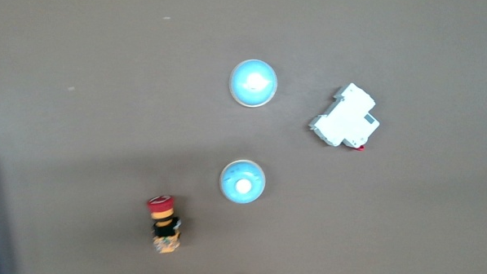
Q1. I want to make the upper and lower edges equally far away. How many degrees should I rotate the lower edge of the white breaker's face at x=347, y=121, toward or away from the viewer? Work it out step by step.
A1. Normal (right, down, forward): [0.02, 0.05, -1.00]
Result: turn it toward the viewer by 1 deg

